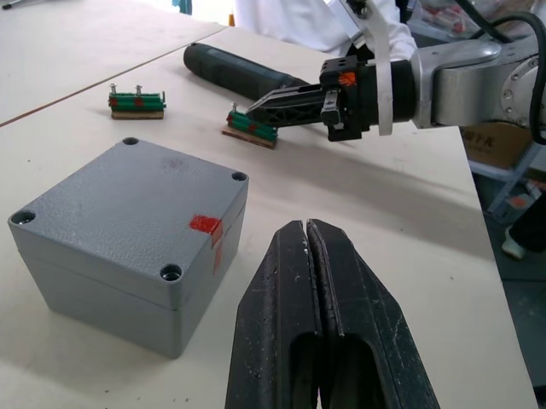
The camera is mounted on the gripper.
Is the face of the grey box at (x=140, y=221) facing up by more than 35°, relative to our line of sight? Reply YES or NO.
YES
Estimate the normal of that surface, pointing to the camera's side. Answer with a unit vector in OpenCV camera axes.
x=0.18, y=-0.76, z=-0.63
